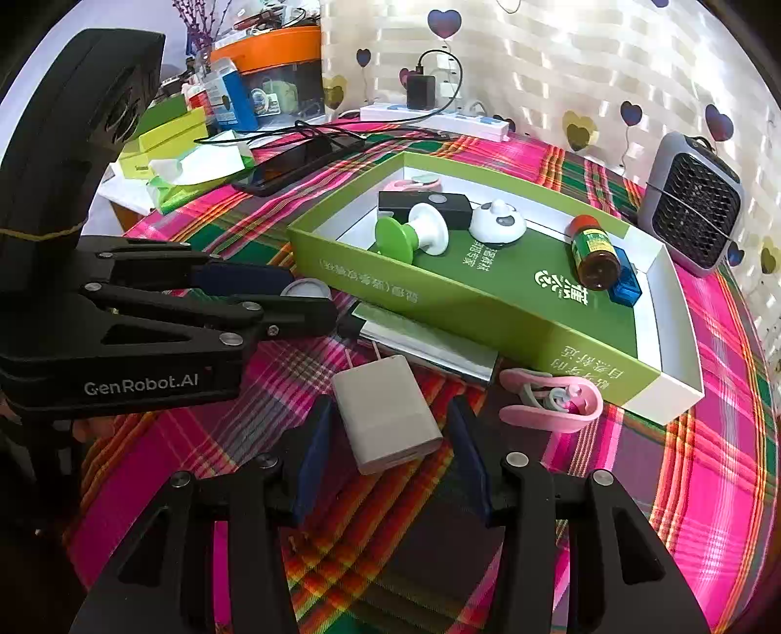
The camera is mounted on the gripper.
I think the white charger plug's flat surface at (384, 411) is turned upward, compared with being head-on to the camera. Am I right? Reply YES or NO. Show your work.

Normal (right, down, forward): [-0.03, -0.66, -0.75]
Result: YES

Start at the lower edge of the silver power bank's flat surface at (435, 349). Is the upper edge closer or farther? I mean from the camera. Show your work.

Normal (right, down, forward): [-0.02, -0.66, -0.75]
Result: Farther.

